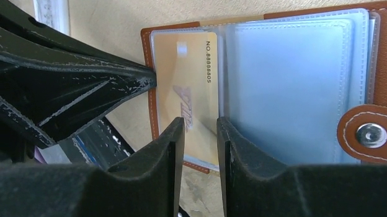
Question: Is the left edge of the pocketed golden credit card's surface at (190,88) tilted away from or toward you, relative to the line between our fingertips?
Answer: Away from me.

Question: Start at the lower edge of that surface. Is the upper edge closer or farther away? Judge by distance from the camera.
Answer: Closer.

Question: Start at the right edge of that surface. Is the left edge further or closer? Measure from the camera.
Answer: Further.

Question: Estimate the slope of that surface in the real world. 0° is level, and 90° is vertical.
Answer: 1 degree.

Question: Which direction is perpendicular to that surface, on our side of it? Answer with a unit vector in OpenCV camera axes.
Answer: [-0.65, 0.27, -0.71]

